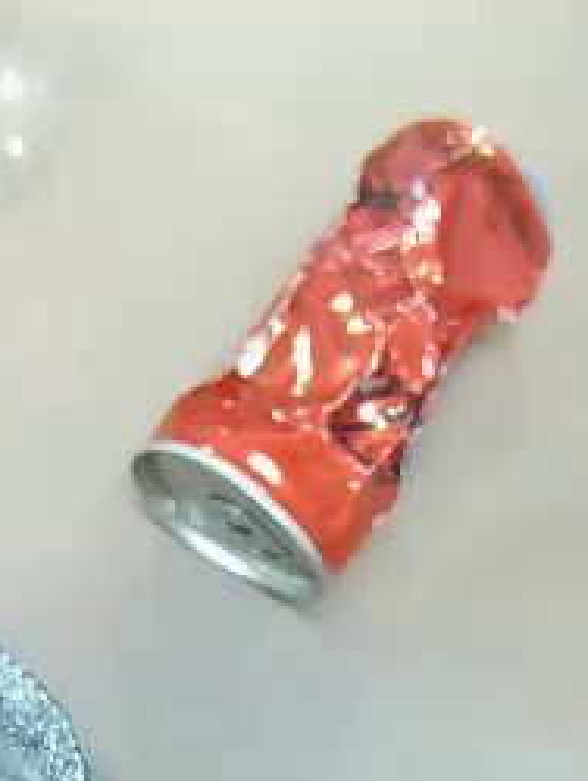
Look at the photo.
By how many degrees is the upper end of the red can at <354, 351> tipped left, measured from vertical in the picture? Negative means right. -35
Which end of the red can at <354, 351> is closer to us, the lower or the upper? Lower
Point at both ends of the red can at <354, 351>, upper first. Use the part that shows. <503, 144> and <209, 561>
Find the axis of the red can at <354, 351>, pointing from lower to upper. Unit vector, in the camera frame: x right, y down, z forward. x=0.49, y=-0.71, z=0.51
